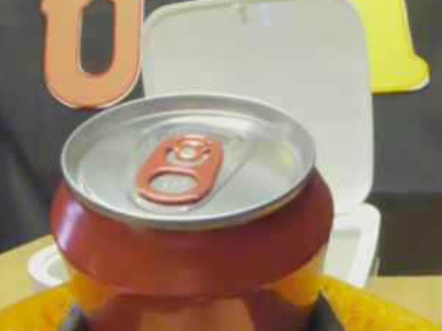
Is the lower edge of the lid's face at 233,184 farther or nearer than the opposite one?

Nearer.

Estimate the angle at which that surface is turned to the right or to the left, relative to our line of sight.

0 degrees.

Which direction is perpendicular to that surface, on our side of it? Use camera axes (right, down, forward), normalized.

[-0.01, -0.72, -0.69]

